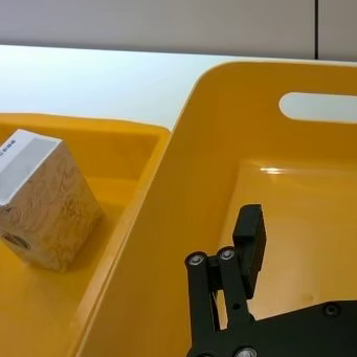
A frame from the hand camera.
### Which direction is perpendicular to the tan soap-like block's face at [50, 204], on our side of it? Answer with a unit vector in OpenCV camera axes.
(0.89, 0.25, -0.38)

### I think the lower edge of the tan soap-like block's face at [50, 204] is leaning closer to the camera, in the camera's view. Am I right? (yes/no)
no

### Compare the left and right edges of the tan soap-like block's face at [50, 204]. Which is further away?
the right edge

